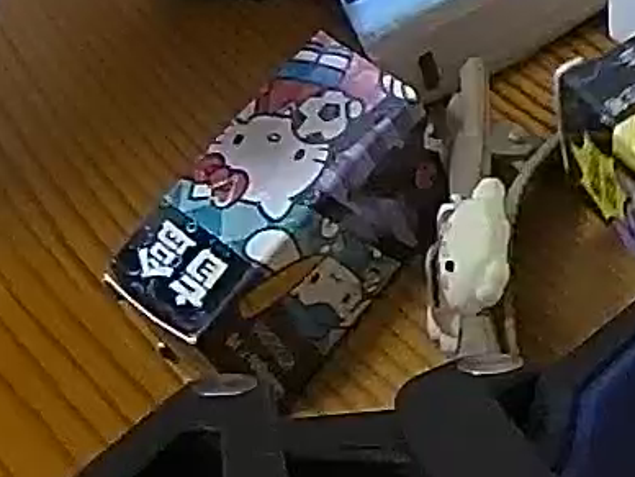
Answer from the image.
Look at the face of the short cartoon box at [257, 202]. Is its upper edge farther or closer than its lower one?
farther

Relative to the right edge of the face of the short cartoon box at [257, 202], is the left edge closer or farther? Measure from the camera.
farther

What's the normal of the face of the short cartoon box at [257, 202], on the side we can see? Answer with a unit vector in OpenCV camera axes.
(-0.38, -0.57, -0.72)

